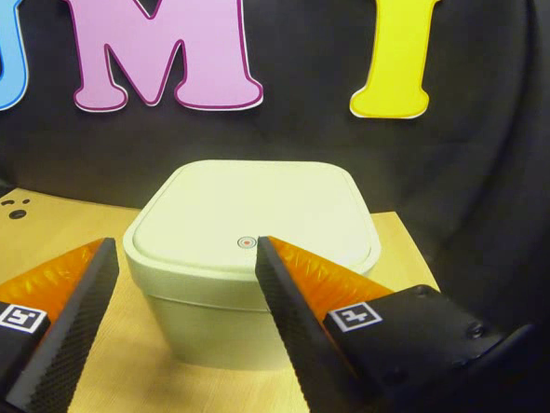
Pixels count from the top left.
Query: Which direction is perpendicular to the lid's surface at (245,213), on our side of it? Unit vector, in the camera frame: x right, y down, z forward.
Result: x=0.07, y=-0.81, z=-0.59
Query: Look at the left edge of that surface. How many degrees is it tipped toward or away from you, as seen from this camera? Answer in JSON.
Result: {"direction": "toward", "degrees": 3}
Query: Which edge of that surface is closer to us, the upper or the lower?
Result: lower
